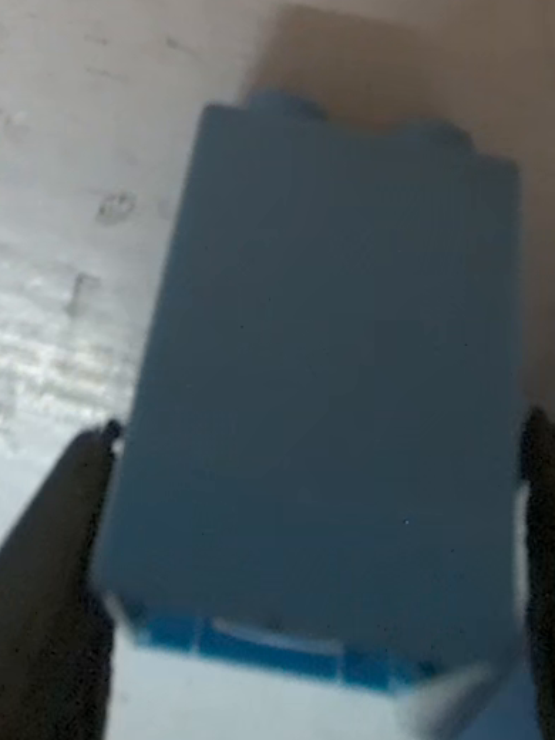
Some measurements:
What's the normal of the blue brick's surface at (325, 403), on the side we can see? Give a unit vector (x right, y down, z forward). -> [0.17, -0.23, -0.96]
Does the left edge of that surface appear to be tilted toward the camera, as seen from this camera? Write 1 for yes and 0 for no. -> 1
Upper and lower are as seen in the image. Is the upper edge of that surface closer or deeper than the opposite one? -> deeper
